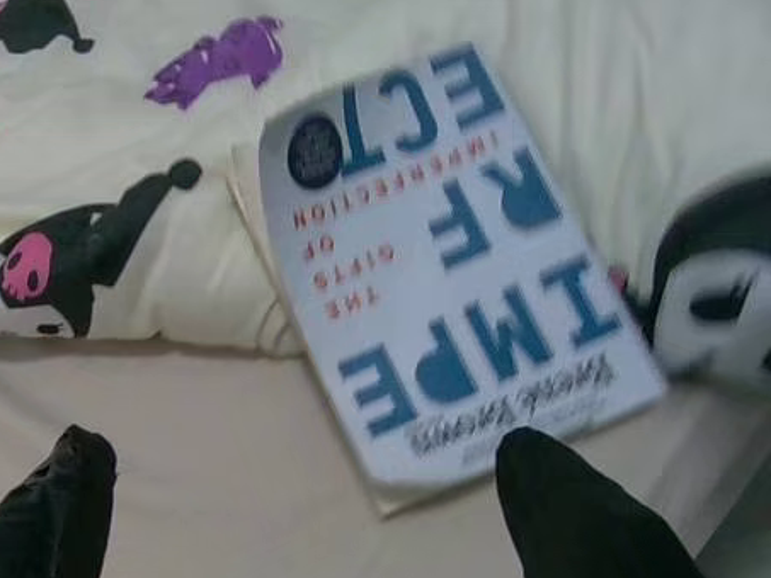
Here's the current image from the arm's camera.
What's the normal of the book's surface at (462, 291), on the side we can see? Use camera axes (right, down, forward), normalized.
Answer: [0.12, -0.29, -0.95]
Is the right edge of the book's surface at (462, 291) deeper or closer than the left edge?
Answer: Deeper.
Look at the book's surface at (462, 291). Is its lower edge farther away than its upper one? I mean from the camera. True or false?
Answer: False.
